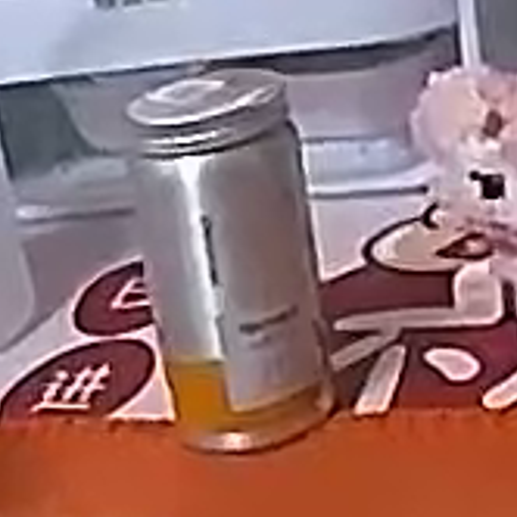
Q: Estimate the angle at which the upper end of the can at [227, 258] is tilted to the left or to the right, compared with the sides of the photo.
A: 8 deg to the left
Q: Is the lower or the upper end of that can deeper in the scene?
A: the lower end
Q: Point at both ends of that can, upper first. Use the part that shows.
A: [203, 69] and [256, 448]
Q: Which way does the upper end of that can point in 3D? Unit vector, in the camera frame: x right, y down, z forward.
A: [-0.15, -0.94, -0.31]
